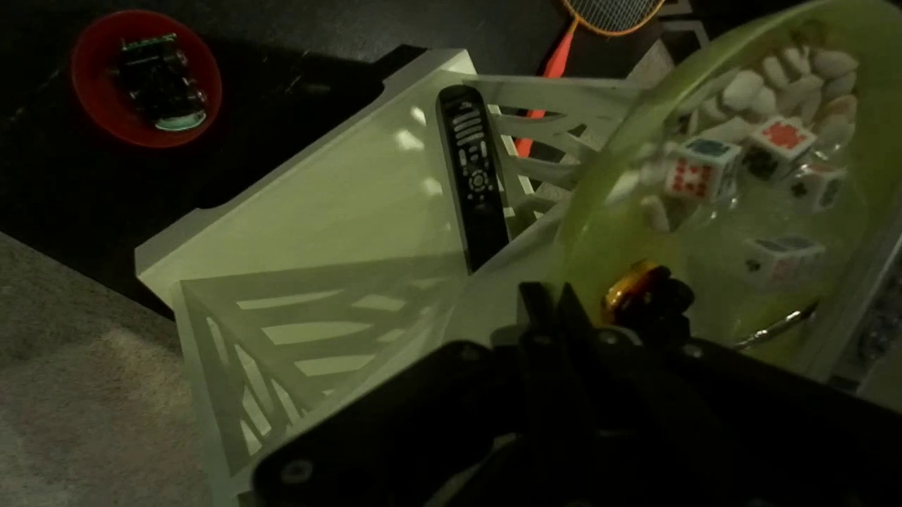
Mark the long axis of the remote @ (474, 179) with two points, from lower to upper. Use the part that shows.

(491, 268) and (456, 85)

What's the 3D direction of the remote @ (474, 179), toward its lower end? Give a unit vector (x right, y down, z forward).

x=0.20, y=0.87, z=0.45

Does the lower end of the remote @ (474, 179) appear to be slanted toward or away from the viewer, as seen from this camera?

away

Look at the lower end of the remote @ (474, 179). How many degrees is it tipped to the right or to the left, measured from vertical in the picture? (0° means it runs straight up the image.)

right by 11 degrees

